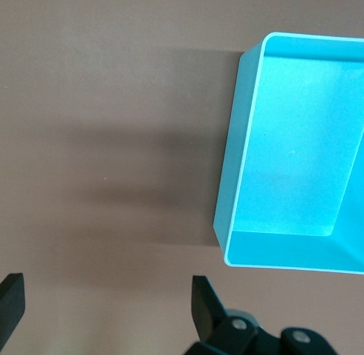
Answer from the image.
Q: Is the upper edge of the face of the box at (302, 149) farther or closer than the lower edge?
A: Closer
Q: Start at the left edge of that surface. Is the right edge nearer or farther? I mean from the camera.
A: Farther
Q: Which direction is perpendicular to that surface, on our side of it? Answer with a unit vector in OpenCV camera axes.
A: [0.16, 0.27, -0.95]
